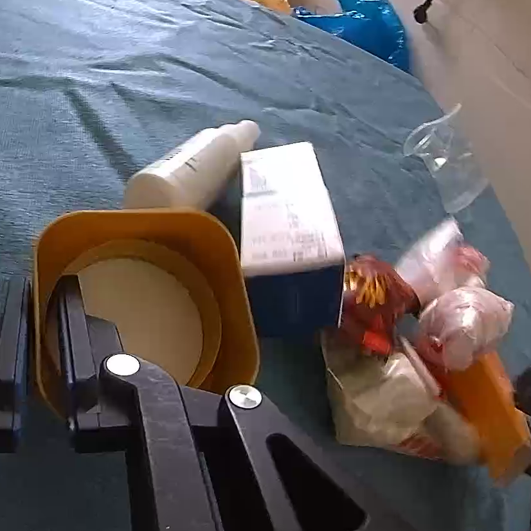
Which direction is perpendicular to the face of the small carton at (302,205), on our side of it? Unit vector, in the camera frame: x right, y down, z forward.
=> (-0.04, -0.72, -0.69)
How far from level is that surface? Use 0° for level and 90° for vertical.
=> 35 degrees.
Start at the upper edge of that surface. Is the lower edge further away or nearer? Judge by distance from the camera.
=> Nearer.
